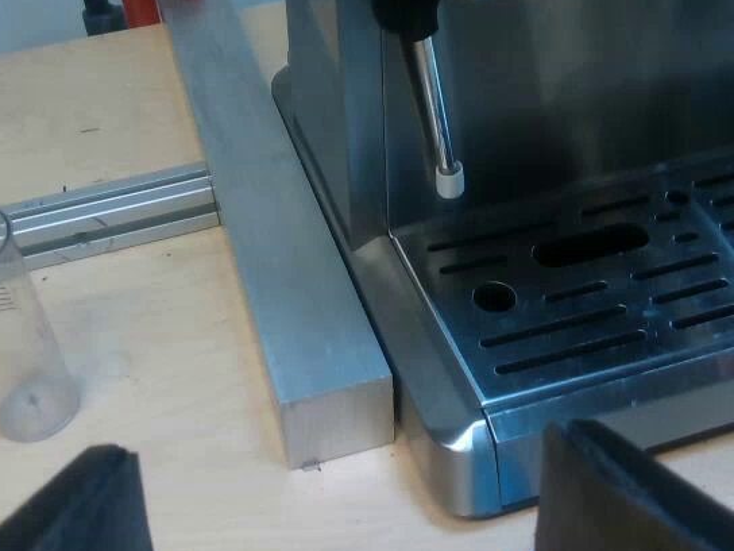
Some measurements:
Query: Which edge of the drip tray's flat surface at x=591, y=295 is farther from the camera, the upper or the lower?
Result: The upper edge.
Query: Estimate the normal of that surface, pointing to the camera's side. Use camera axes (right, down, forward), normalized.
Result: [-0.01, -0.72, -0.69]
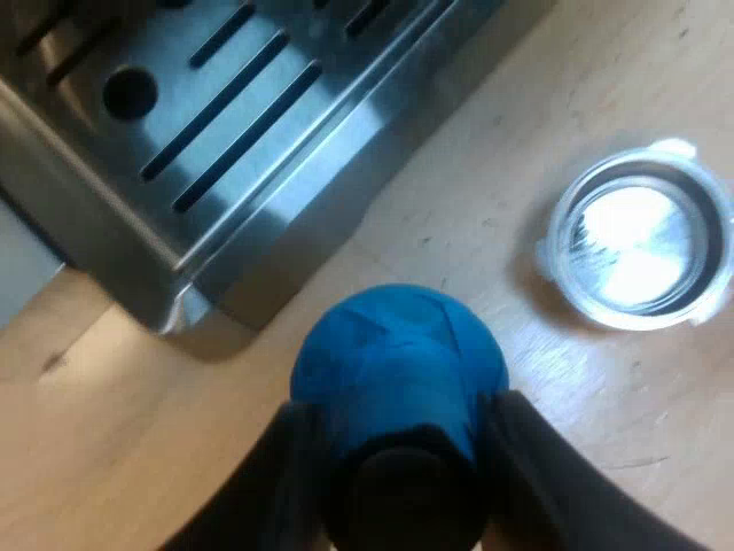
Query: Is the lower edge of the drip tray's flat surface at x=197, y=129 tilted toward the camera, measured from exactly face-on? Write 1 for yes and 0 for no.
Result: 1
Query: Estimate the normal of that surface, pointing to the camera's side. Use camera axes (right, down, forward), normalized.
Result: [-0.06, -0.19, -0.98]
